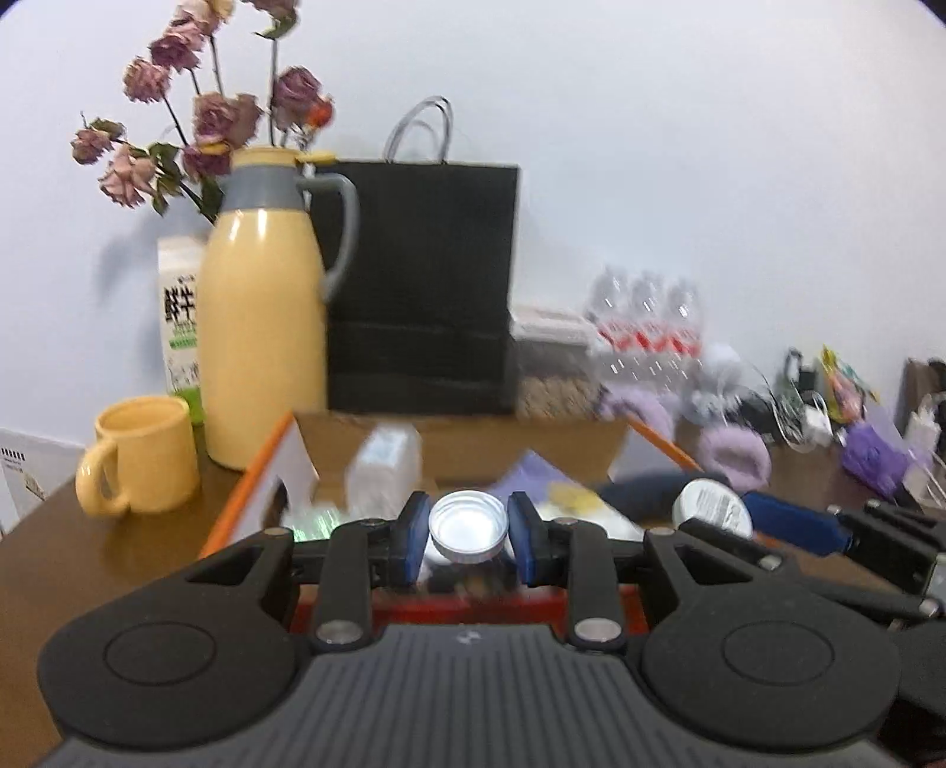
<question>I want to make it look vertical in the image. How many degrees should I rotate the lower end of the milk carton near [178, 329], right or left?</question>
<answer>turn it 4° left</answer>
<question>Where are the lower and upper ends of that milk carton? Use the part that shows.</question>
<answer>[189, 425] and [175, 234]</answer>
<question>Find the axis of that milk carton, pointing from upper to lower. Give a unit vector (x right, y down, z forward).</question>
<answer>(-0.04, 0.96, 0.26)</answer>
